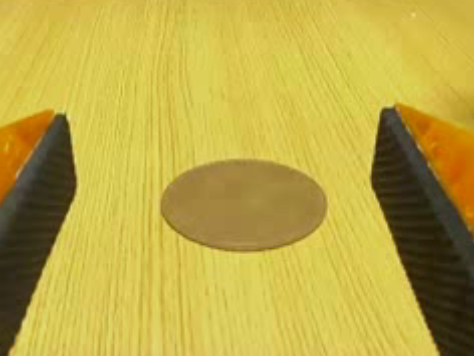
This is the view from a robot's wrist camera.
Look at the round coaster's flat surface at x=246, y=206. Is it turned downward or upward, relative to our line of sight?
upward

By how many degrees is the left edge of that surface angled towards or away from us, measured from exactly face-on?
towards us by 2 deg

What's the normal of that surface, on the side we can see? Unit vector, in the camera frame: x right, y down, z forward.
(0.01, -0.75, -0.66)

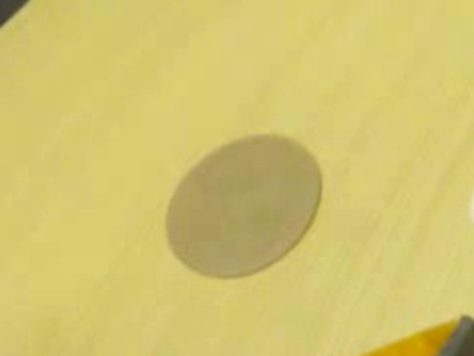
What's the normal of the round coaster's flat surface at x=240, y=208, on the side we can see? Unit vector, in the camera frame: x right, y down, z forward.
(-0.52, -0.55, -0.66)

